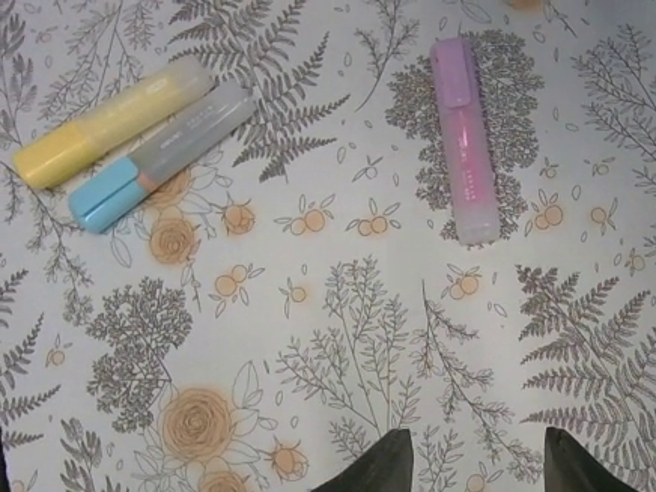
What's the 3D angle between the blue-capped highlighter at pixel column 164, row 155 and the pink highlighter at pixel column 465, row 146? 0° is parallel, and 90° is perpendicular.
57 degrees
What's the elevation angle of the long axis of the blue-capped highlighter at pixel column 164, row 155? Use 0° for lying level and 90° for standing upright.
3 degrees
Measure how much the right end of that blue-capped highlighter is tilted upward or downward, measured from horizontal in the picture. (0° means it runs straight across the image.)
38 degrees up
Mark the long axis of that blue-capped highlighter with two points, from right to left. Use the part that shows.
column 247, row 91 and column 77, row 222
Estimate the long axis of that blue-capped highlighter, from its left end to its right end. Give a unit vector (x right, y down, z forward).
(0.77, -0.64, 0.05)
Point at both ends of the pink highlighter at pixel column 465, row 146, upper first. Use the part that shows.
column 448, row 39 and column 480, row 243
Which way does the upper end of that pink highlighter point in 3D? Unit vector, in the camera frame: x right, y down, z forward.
(-0.09, -0.94, 0.33)
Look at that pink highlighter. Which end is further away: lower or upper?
upper
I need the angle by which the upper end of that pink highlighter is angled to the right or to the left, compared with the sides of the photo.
9 degrees left
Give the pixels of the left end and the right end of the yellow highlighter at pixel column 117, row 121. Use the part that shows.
column 22, row 178 and column 204, row 68
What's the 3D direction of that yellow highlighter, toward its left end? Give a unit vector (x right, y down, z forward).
(-0.83, 0.56, 0.00)
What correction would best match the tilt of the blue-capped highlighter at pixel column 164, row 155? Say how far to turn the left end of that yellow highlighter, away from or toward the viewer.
turn it 5 degrees toward the viewer
